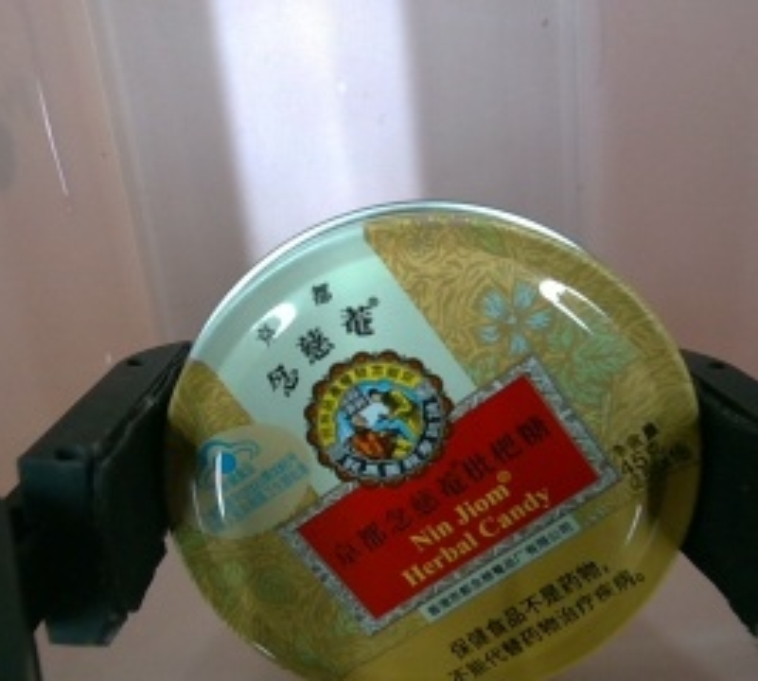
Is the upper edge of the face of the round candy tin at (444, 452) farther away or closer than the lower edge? Closer.
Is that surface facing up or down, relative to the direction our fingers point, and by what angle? 4 degrees up.
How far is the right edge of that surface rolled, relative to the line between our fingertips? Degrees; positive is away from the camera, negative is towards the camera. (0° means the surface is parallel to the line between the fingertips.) -3
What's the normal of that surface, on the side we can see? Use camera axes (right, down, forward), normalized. (-0.02, 0.24, -0.97)
